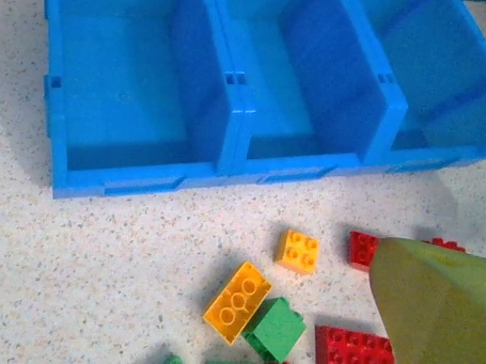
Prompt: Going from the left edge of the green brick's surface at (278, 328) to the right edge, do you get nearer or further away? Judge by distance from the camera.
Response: further away

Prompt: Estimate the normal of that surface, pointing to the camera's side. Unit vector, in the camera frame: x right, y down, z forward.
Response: [0.37, -0.32, -0.87]

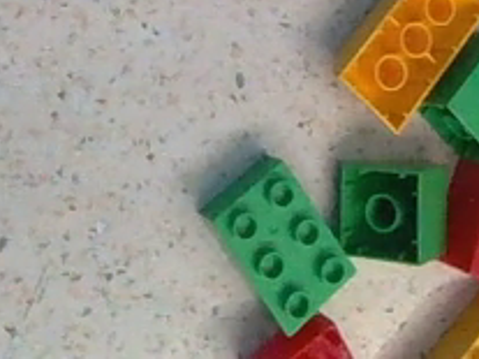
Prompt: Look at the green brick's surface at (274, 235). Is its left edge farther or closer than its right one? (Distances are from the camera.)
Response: closer

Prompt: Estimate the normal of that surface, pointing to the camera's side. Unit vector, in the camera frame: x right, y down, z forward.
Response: [0.24, 0.10, -0.96]

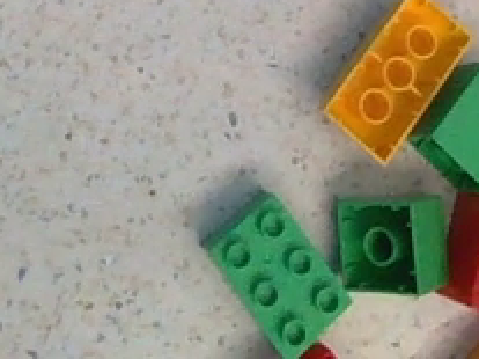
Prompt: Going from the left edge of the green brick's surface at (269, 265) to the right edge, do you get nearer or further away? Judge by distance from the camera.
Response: further away

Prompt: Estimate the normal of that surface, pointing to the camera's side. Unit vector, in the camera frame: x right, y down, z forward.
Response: [0.18, 0.04, -0.98]

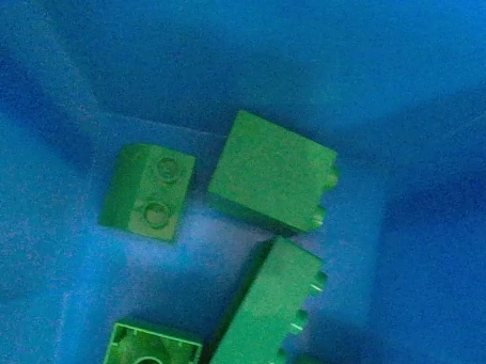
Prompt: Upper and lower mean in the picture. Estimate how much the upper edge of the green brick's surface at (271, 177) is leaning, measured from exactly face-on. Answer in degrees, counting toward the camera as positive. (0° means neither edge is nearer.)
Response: -8

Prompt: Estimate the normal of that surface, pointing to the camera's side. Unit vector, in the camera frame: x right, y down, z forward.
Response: [0.08, -0.12, -0.99]

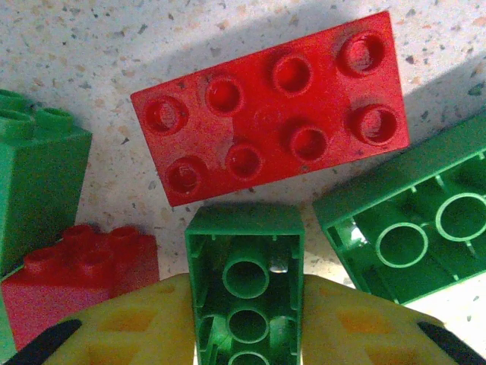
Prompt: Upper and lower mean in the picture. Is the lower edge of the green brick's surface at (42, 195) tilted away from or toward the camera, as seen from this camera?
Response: away

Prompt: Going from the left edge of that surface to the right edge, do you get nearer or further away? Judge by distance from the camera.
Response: further away

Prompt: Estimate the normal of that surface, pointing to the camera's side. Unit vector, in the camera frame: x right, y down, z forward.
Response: [0.94, 0.34, 0.01]

